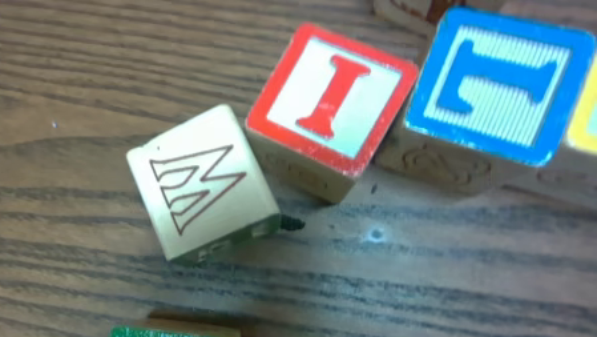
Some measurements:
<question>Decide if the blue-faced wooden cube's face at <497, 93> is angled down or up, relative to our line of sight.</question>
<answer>up</answer>
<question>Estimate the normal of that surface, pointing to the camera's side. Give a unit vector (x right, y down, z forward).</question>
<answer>x=0.06, y=-0.27, z=-0.96</answer>
